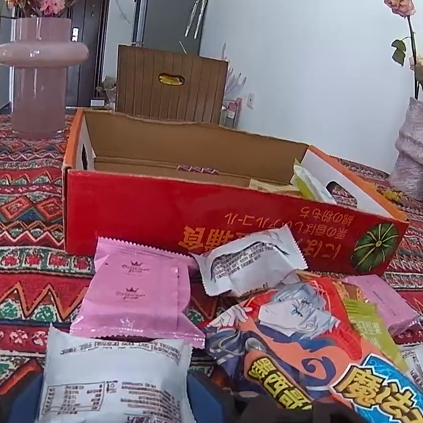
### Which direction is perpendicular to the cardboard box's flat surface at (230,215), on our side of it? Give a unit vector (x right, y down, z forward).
[0.25, 0.50, -0.83]

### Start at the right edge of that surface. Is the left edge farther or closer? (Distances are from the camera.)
Closer

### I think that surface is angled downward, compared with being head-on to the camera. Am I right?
Yes

